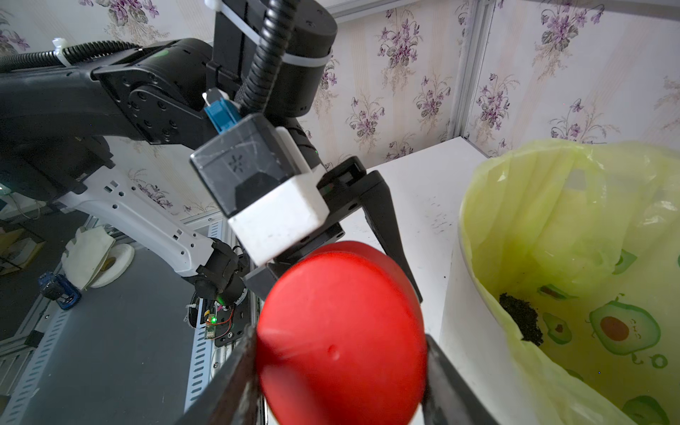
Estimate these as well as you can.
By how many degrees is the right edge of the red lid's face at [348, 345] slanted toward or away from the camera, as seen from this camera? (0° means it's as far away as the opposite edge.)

6° toward

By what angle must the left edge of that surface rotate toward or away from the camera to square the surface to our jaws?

Turn it 6° toward the camera

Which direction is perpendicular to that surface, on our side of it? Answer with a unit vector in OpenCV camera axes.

[-0.12, -0.03, -0.99]

